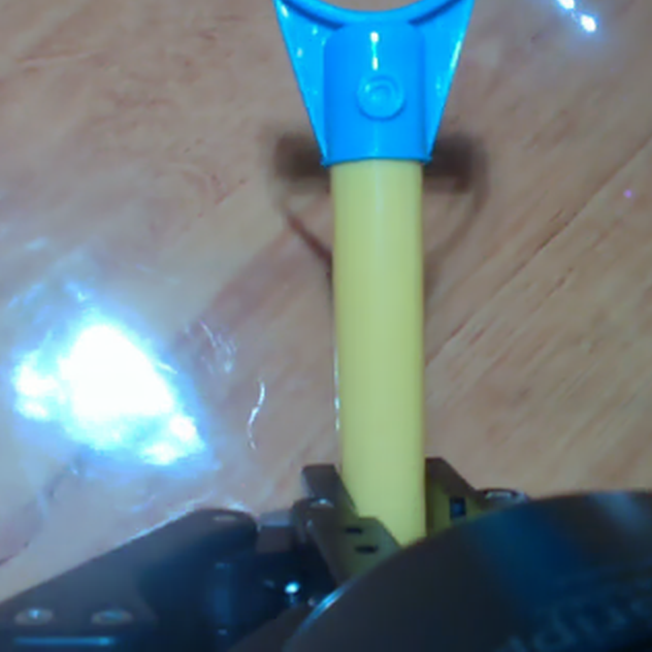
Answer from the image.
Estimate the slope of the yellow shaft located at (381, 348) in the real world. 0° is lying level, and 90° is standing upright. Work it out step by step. Ends: upper (378, 160); lower (384, 543)
Axis, lower to upper (right, down, forward): [-0.01, -1.00, 0.03]
Up: [0.12, -0.17, -0.98]
Result: 8 deg.
